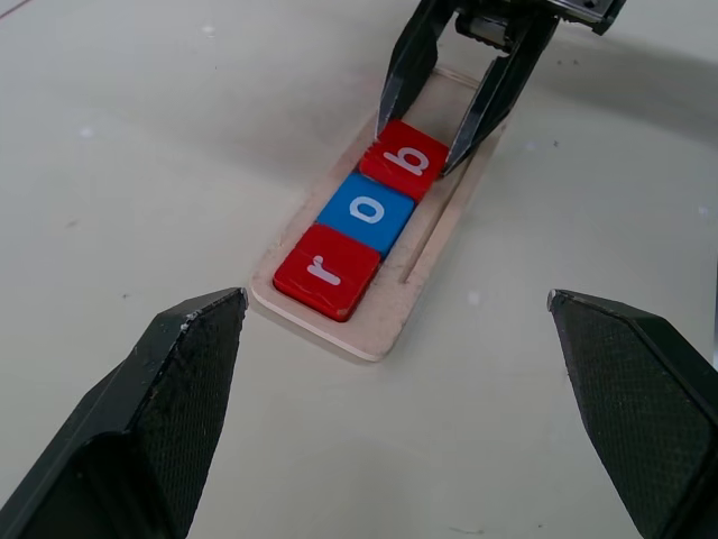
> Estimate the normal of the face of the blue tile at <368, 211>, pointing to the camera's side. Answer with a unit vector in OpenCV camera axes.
[0.16, -0.44, -0.88]
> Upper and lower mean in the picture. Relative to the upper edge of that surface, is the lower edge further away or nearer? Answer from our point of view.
nearer
